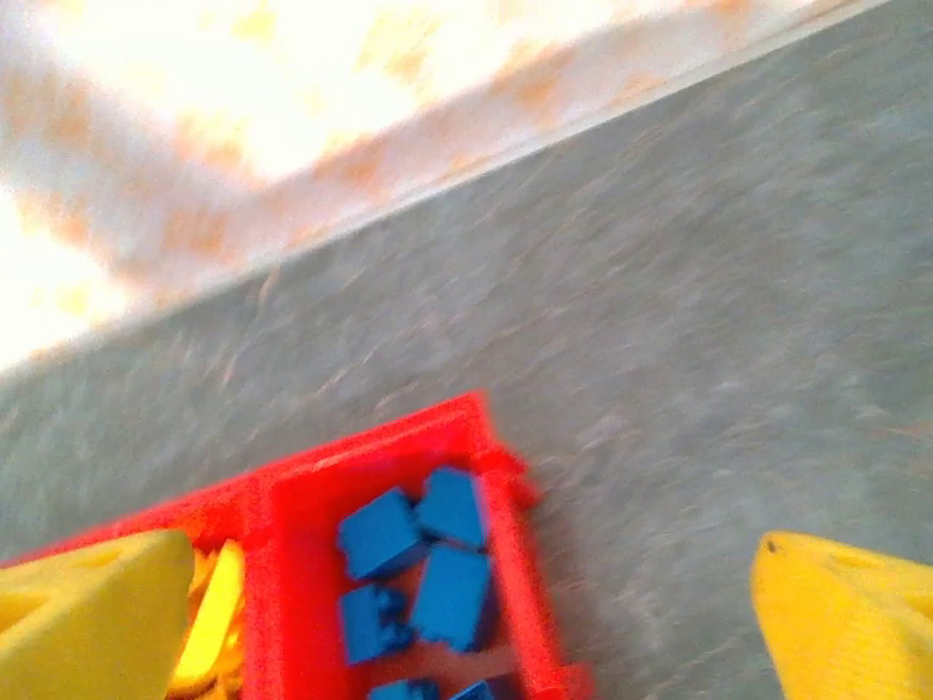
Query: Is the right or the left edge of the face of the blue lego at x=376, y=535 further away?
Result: Left
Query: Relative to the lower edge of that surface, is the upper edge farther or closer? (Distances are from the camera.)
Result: Farther
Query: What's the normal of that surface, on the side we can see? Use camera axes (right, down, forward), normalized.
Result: [-0.38, -0.40, -0.84]
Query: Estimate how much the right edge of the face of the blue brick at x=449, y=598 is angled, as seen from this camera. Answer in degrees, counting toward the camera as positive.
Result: 18
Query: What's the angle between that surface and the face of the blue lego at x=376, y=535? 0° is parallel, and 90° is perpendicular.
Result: 7°
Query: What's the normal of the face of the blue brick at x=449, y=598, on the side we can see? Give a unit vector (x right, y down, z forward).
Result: [-0.28, -0.47, -0.84]
